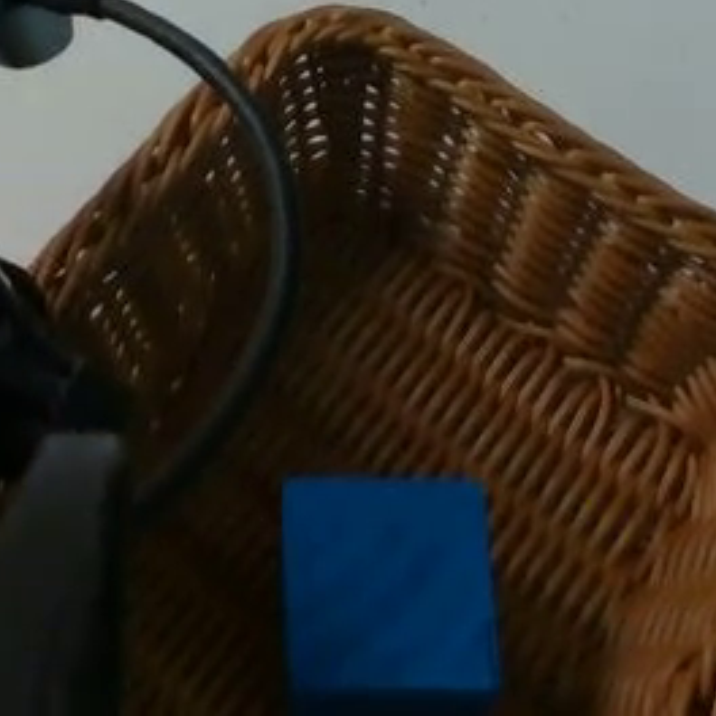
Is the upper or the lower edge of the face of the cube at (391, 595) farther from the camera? Upper
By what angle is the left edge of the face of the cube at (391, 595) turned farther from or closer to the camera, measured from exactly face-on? Closer by 4°
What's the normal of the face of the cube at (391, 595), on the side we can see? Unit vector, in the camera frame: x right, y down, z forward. x=0.05, y=-0.37, z=-0.93
